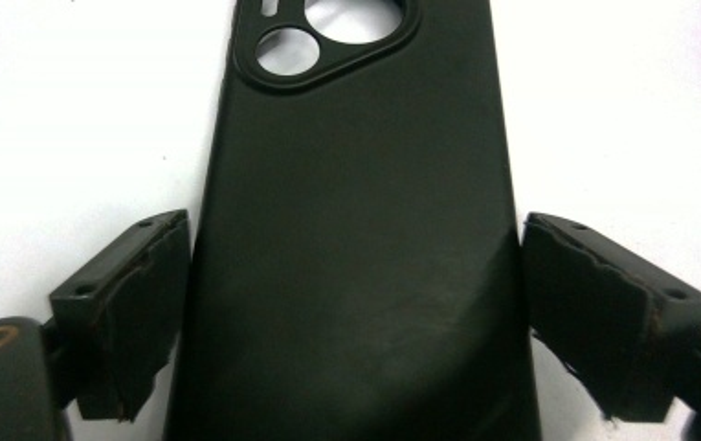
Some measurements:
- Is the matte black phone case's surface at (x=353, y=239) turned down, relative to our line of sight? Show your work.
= Normal (right, down, forward): x=0.11, y=-0.32, z=-0.94
Result: No.
